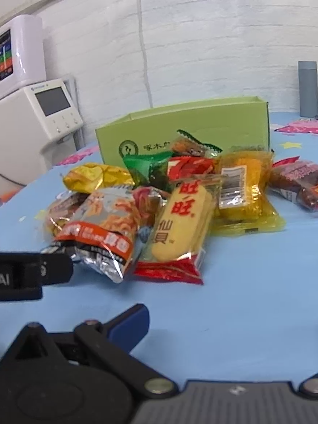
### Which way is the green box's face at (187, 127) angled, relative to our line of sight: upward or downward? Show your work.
Normal (right, down, forward): (-0.24, 0.47, -0.85)
Result: Down

